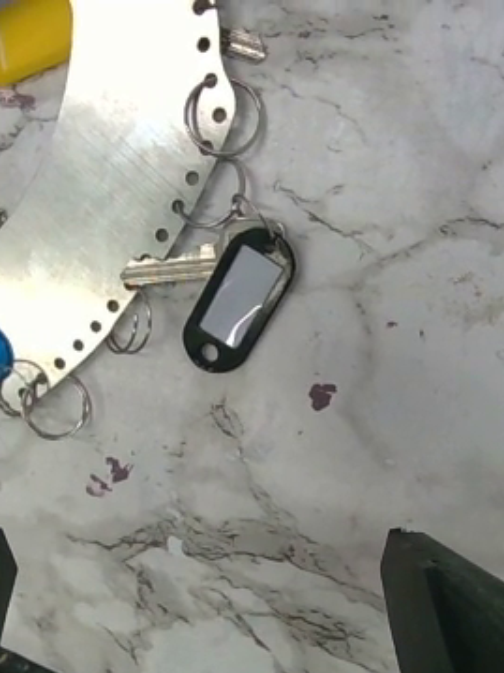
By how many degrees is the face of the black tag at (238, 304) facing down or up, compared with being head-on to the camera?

9° down

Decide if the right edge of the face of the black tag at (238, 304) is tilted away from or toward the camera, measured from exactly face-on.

toward

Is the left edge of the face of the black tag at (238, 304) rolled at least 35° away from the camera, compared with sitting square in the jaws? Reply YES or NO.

NO

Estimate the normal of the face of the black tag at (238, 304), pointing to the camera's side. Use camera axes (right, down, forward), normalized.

x=-0.27, y=0.19, z=-0.94

